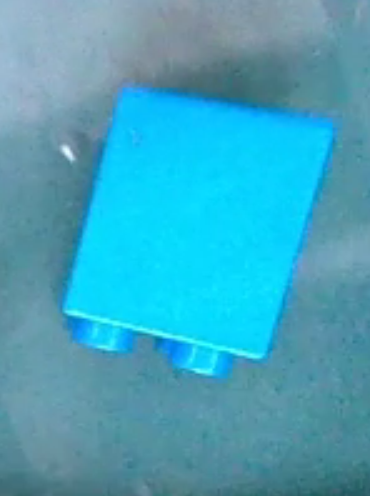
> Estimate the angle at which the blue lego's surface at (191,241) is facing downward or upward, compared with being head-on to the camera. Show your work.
Normal (right, down, forward): x=0.14, y=0.02, z=-0.99
Result: down by 1°
